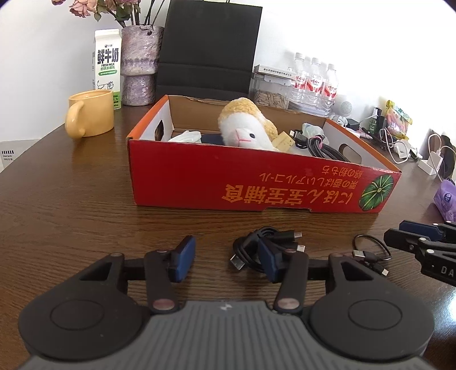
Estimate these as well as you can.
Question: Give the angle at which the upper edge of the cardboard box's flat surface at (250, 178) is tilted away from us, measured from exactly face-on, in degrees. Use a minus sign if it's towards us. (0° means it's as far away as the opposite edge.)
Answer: -36

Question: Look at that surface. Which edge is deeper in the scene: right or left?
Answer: Right.

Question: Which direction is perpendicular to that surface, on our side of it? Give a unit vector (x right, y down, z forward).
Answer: [0.11, 0.60, -0.80]

